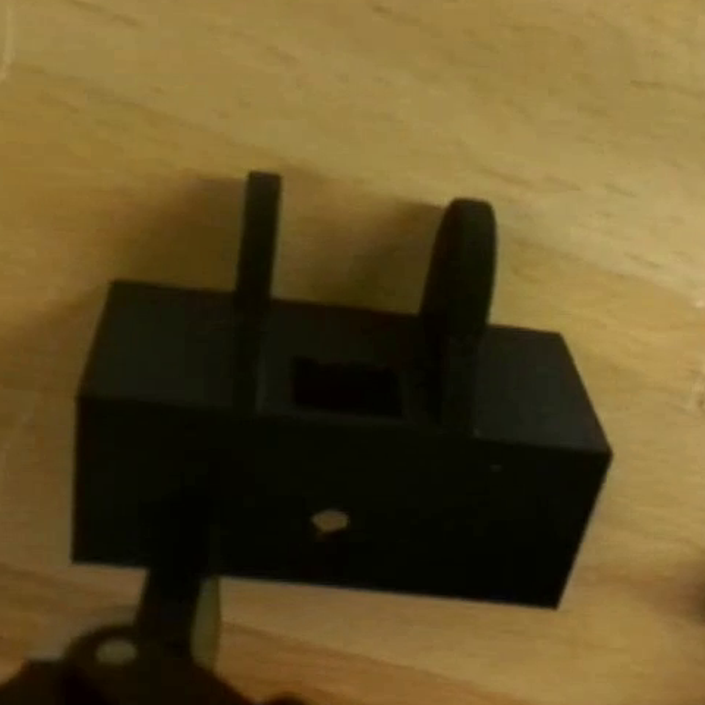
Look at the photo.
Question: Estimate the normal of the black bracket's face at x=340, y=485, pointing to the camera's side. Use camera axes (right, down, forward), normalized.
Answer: (0.05, 0.50, -0.87)

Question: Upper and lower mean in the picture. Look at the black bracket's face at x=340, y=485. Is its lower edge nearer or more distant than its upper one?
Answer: more distant

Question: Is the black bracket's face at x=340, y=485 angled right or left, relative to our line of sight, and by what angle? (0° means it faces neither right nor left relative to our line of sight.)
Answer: right by 3°

